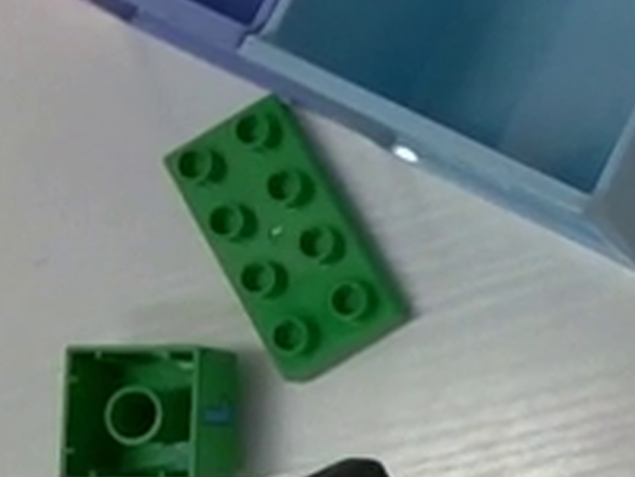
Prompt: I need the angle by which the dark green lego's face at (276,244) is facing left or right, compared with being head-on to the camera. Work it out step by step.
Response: Normal (right, down, forward): [-0.36, -0.16, -0.92]
Result: Left by 23°.

